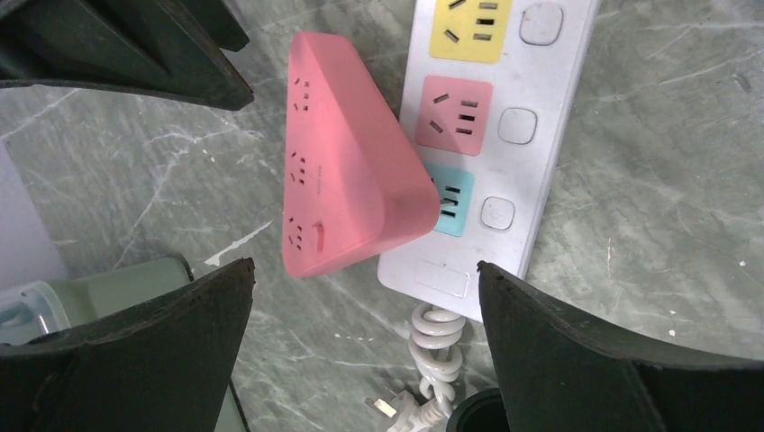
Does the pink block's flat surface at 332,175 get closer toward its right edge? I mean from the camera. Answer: Yes
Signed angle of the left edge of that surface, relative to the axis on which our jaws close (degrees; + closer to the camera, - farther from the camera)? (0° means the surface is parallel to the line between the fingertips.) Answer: -53
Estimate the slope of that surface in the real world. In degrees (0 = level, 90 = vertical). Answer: 26 degrees
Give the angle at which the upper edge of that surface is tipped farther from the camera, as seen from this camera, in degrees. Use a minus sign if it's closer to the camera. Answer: -2
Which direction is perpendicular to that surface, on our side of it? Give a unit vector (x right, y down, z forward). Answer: x=-0.80, y=0.07, z=-0.59
